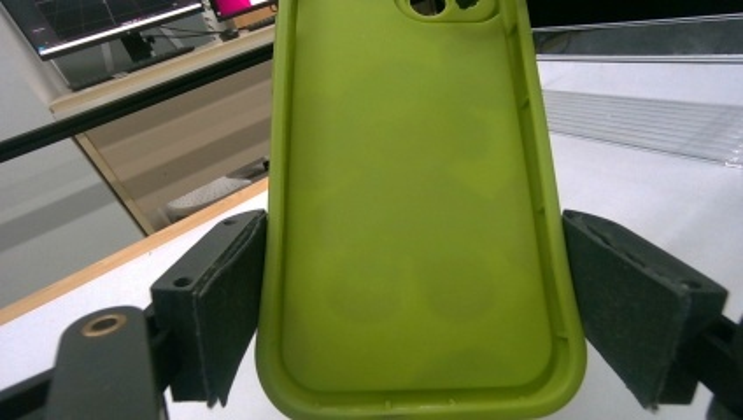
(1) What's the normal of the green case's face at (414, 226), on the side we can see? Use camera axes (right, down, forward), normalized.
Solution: (-0.01, -0.19, -0.98)
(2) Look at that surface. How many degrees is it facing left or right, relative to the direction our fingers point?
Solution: 0°.
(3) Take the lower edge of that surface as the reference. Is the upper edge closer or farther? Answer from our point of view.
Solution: Farther.
